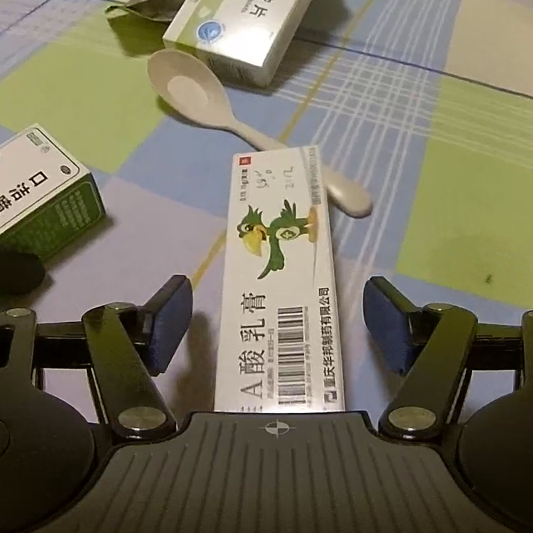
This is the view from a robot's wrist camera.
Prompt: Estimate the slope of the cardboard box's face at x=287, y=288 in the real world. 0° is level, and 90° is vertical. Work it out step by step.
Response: Normal (right, down, forward): (-0.14, -0.53, -0.84)
Up: (-0.01, -0.52, -0.85)
Result: 8°

